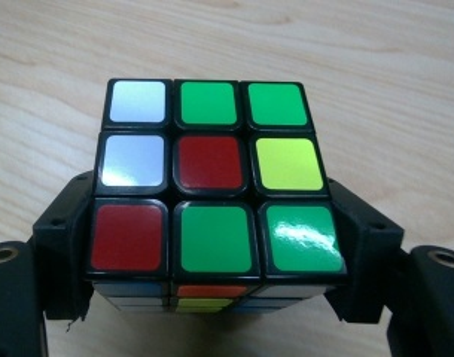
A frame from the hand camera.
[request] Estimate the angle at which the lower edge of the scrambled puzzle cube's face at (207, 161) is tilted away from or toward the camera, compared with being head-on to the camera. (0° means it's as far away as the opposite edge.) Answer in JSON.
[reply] {"direction": "toward", "degrees": 27}
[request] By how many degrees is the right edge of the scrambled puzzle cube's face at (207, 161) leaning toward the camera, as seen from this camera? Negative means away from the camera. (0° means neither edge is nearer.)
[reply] -8
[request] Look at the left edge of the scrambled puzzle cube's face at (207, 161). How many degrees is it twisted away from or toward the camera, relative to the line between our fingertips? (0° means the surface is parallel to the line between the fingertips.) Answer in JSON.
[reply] {"direction": "none", "degrees": 0}
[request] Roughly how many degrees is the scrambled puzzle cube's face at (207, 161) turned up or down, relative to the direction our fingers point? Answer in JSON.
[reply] {"direction": "up", "degrees": 42}
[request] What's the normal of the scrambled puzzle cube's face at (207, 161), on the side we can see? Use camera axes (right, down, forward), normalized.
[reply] x=0.17, y=-0.41, z=-0.90
